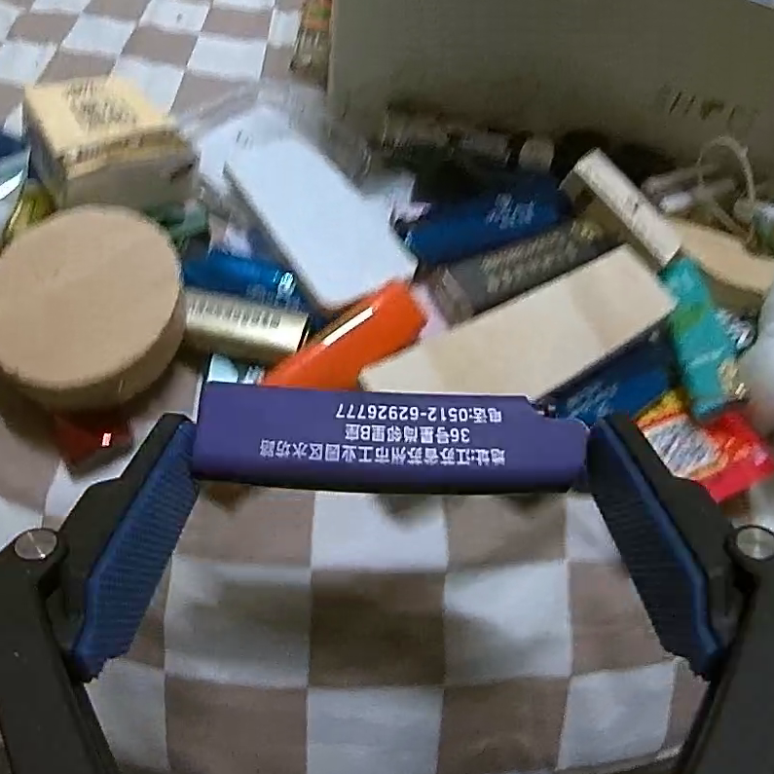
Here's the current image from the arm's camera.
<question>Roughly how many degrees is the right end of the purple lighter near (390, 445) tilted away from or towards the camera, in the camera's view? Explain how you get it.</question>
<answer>Ends: right (589, 446); left (191, 430)
Axis, left to right (right, down, forward): [1.00, 0.05, 0.04]
Result: 3° away</answer>
